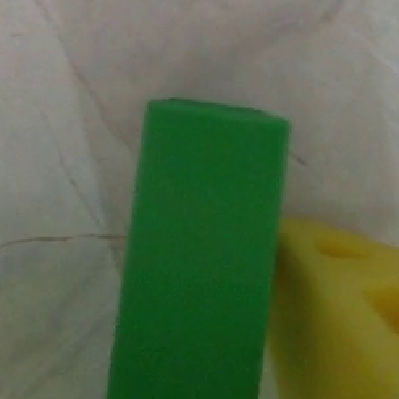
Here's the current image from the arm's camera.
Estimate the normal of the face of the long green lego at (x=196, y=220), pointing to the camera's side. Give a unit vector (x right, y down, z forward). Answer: (0.05, 0.10, -0.99)
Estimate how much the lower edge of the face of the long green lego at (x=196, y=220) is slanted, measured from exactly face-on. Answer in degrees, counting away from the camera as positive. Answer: 7
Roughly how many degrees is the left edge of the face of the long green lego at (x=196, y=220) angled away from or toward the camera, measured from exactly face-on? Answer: 3 degrees toward
